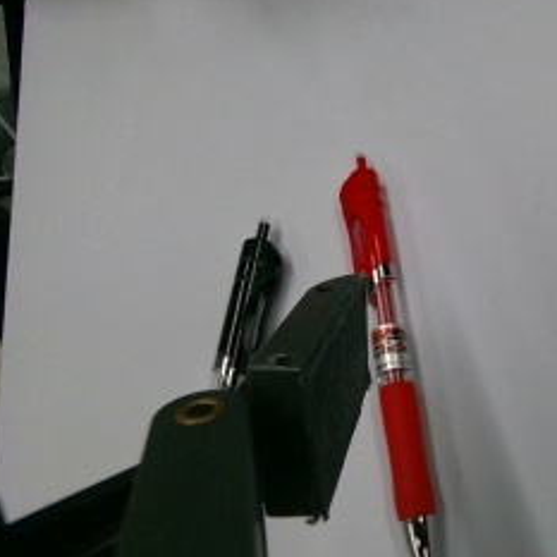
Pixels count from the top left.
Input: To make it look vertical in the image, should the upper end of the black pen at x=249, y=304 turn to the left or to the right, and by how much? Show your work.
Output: Ends: upper x=271, y=224; lower x=225, y=388
Result: Turn it to the left by 16 deg.
